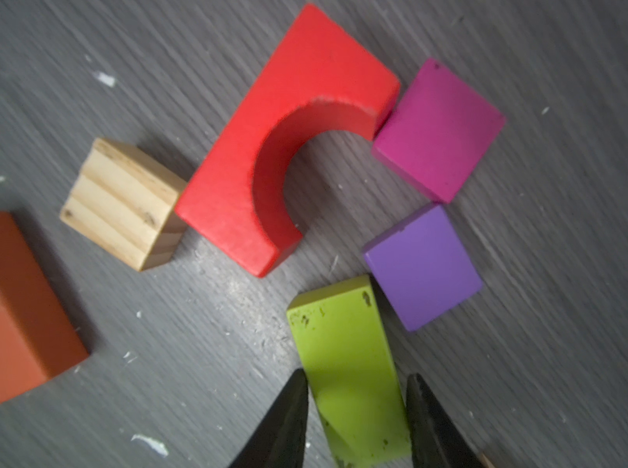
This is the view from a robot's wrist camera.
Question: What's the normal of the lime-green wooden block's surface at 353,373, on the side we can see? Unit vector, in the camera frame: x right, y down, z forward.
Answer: x=-0.18, y=0.12, z=-0.98

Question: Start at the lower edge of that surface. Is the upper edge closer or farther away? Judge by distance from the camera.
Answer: Closer

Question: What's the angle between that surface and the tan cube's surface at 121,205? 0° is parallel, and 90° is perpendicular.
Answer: 1°

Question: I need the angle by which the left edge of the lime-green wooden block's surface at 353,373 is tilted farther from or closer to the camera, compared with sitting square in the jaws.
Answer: Farther by 1°

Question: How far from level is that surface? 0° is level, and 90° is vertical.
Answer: 0°

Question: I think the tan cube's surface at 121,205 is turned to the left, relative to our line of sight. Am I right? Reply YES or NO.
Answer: YES

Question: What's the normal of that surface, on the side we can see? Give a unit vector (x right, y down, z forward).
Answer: x=-0.16, y=0.12, z=-0.98

